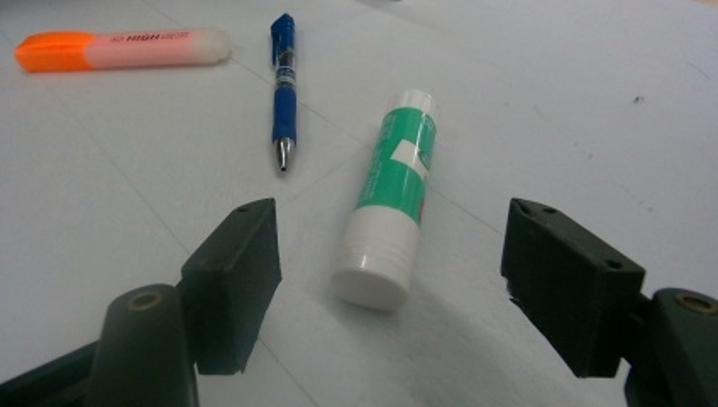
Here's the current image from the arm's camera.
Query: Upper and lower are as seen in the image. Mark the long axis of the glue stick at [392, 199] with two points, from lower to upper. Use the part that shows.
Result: [366, 306] and [419, 90]
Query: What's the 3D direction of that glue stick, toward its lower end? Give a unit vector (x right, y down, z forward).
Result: x=-0.24, y=0.76, z=-0.61
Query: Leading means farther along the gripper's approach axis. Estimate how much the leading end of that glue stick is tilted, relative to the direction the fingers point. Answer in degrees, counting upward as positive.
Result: 34
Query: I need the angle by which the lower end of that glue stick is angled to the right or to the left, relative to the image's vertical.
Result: 14 deg left
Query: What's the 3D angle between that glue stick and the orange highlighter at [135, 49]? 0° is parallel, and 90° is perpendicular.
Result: 72 deg
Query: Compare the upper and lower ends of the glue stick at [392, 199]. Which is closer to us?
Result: lower
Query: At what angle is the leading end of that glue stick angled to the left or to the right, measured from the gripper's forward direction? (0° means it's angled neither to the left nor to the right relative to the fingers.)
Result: 17 deg right
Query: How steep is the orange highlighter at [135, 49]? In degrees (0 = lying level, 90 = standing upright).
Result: 1 deg
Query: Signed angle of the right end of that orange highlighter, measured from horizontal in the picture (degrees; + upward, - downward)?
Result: 2
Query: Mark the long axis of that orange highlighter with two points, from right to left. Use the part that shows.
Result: [230, 45] and [14, 54]
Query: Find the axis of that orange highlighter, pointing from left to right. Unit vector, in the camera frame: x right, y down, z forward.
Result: x=1.00, y=-0.06, z=0.05
